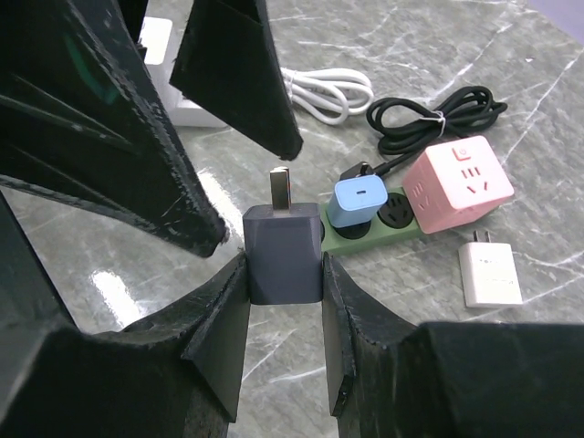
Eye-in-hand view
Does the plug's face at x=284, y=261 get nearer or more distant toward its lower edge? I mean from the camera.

more distant

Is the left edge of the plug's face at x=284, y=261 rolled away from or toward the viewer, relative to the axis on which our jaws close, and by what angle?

0°

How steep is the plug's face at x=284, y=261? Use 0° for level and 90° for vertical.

37°

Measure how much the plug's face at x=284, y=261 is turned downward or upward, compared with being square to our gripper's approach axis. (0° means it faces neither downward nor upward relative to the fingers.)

up by 36°

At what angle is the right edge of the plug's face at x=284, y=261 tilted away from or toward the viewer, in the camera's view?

toward by 4°

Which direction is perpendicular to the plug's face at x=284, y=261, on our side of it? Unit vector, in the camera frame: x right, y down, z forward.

(-0.04, 0.25, -0.97)

